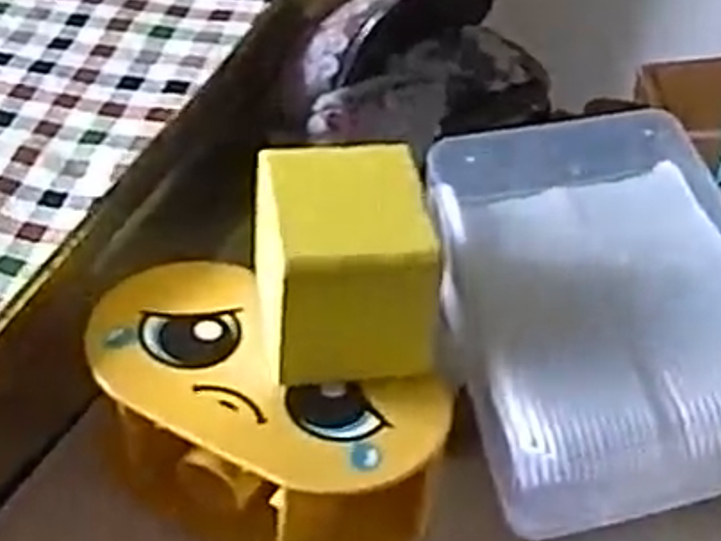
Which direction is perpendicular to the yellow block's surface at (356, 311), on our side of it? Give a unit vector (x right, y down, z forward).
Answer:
x=0.11, y=0.71, z=-0.69
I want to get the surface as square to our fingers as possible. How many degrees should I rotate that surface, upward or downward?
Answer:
turn it 5 degrees up
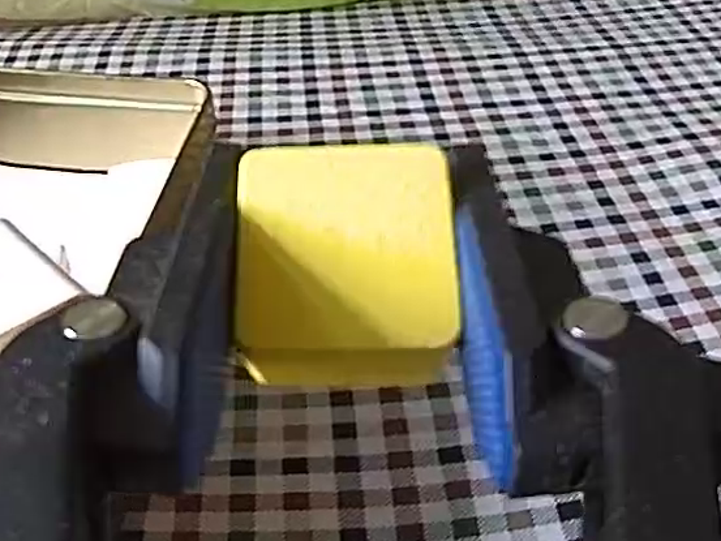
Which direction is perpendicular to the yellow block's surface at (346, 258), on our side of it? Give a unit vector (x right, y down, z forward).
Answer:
x=-0.06, y=-0.23, z=-0.97
